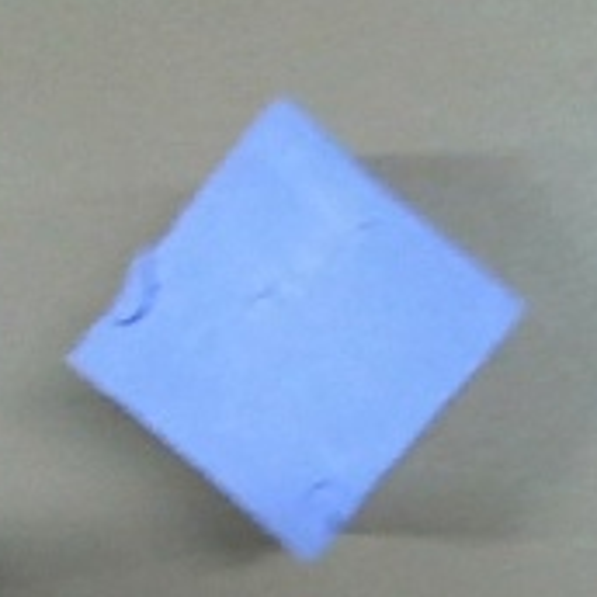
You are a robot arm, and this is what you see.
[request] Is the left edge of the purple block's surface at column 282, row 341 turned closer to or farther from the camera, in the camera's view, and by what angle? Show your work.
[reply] Normal (right, down, forward): [-0.12, -0.06, -0.99]
Result: 8° farther from the camera
